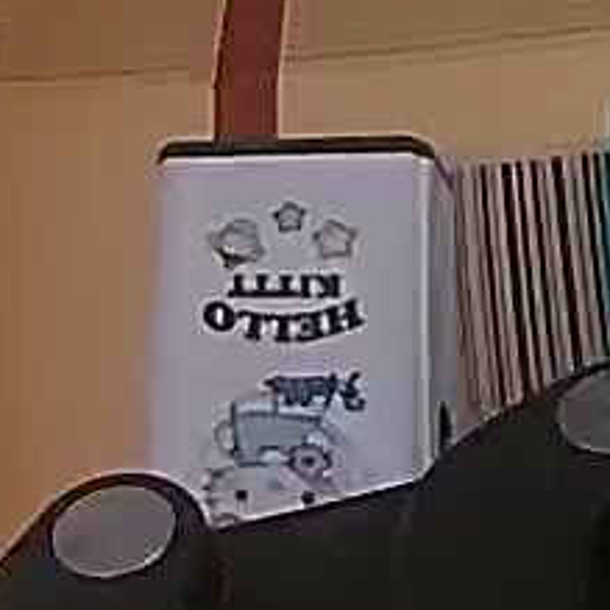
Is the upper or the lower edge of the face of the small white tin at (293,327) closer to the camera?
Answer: Lower
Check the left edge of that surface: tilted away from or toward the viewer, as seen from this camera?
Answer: Away
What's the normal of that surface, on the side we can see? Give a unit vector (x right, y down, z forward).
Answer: x=-0.27, y=-0.32, z=-0.91
